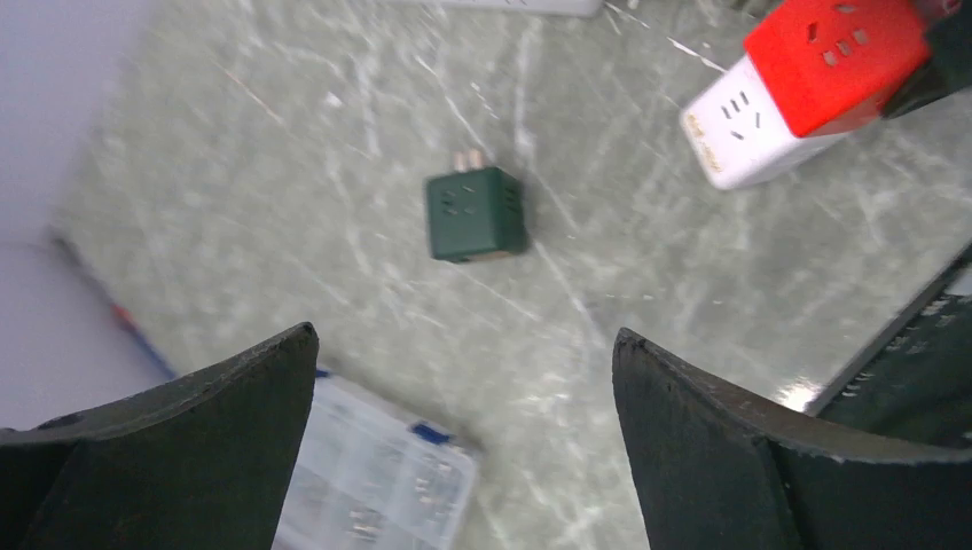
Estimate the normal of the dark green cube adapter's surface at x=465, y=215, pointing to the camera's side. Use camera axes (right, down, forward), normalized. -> (-0.34, -0.04, -0.94)
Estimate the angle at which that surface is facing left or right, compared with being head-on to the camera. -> Left by 23 degrees
